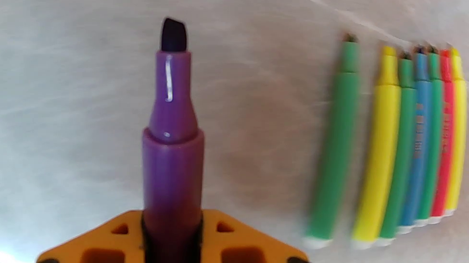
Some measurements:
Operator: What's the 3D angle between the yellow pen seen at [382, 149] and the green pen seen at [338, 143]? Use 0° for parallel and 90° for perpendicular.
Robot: 2 deg
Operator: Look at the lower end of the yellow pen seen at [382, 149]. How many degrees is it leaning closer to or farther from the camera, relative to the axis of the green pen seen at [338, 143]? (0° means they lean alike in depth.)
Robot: Closer by 2 deg
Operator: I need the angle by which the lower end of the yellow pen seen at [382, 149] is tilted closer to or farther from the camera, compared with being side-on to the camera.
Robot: Closer by 6 deg
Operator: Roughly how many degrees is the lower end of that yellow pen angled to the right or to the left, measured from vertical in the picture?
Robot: Left by 7 deg
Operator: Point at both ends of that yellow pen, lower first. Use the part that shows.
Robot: [360, 248] and [387, 46]
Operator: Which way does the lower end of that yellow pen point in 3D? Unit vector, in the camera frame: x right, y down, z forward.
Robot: [-0.18, 0.98, -0.10]
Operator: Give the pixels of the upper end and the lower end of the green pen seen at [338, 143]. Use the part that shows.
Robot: [348, 35] and [313, 248]
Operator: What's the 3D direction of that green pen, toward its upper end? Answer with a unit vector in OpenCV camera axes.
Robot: [0.19, -0.98, 0.07]
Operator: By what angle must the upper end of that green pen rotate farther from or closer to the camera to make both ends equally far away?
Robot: Turn it closer to the camera by 5 deg
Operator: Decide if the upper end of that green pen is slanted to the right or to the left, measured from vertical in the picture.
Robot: Right
